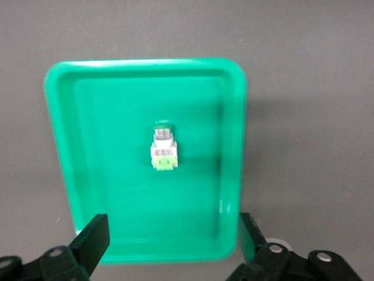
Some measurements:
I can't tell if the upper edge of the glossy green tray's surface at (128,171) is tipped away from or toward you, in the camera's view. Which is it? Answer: toward me
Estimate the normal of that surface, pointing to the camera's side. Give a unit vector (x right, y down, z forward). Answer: x=0.02, y=0.32, z=-0.95
